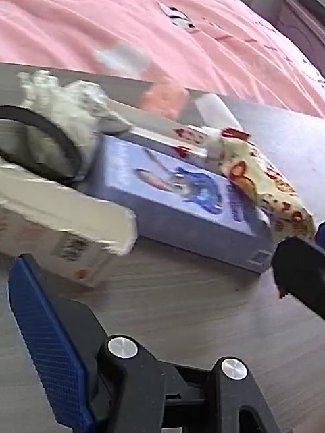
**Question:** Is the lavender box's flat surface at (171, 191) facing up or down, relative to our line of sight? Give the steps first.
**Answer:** Normal (right, down, forward): (0.50, -0.57, -0.65)
Result: up

